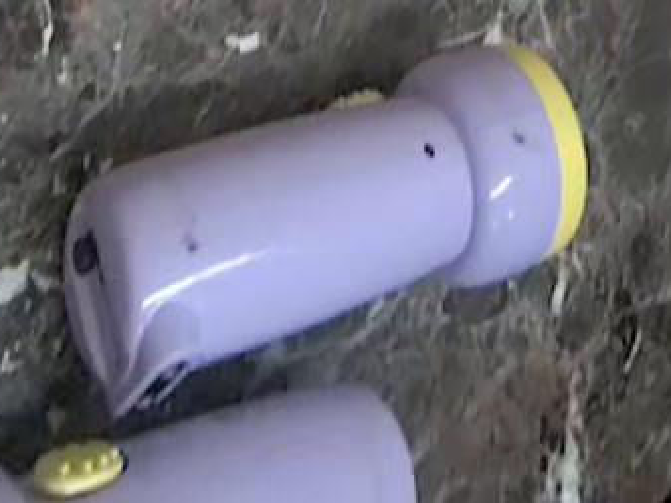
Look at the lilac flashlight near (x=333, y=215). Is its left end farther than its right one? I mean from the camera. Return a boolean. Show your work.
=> Ends: left (x=67, y=309); right (x=580, y=128)
Axis, right to left (right, down, forward): [-0.81, 0.23, -0.54]
Result: false
